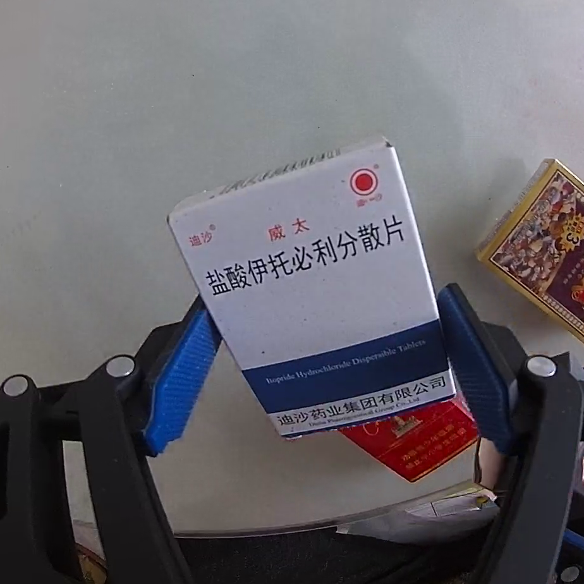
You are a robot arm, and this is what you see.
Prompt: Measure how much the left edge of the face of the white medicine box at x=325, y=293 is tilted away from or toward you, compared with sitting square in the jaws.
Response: Away by 1°

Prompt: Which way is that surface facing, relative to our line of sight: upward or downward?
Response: Down

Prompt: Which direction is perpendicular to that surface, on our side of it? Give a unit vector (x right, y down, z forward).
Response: [-0.10, 0.46, -0.88]

